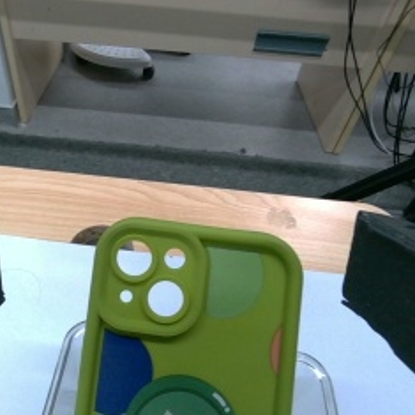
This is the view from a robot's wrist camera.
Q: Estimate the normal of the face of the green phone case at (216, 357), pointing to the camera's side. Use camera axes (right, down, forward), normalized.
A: x=0.13, y=-0.10, z=-0.99
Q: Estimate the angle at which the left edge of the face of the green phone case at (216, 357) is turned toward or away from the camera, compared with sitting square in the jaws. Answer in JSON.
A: {"direction": "away", "degrees": 3}
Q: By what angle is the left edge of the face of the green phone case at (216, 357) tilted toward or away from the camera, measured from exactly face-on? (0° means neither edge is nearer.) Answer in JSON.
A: {"direction": "toward", "degrees": 8}
